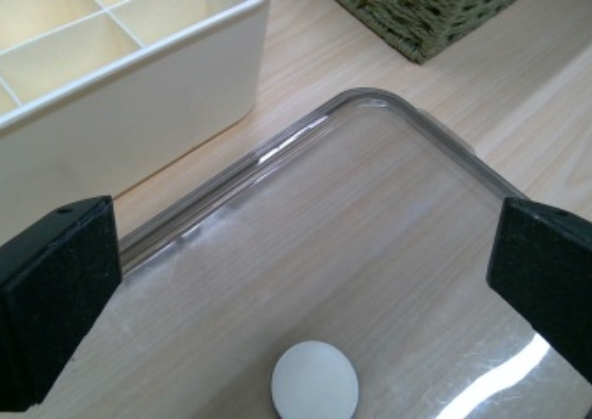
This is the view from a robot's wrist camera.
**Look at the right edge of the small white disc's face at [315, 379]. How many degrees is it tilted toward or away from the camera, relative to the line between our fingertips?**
Away by 4°

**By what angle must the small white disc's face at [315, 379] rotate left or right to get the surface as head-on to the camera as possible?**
Turn it left by 10°

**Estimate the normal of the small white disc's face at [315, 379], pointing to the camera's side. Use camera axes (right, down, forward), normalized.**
[0.12, -0.44, -0.89]

